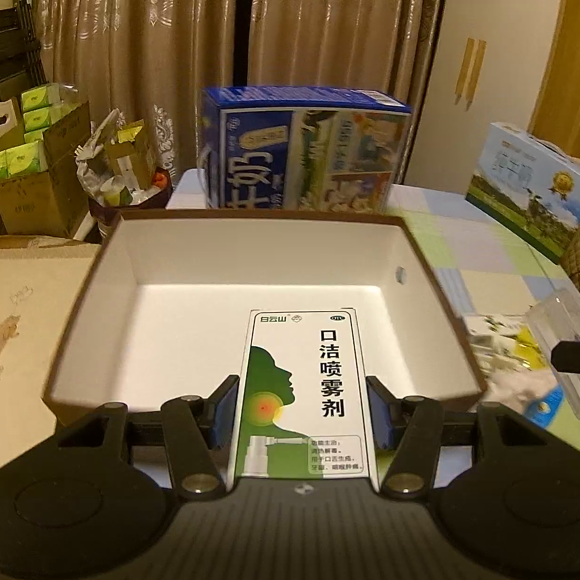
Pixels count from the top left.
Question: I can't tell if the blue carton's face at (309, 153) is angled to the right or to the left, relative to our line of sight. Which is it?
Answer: to the right

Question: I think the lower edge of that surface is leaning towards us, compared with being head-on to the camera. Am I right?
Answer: no

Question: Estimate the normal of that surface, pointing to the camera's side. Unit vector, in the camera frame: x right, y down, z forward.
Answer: [0.37, 0.68, -0.63]

